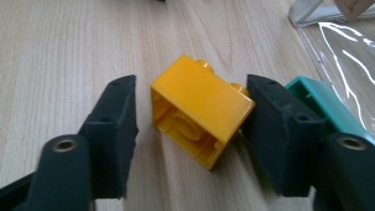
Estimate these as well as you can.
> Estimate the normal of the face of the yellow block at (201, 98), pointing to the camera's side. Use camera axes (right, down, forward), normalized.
(0.10, -0.48, -0.87)
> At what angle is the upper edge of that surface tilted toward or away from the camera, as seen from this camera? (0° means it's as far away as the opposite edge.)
Away by 31 deg.
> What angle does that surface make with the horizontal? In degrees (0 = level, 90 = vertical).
2 deg.
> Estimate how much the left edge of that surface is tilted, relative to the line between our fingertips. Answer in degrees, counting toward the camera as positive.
2
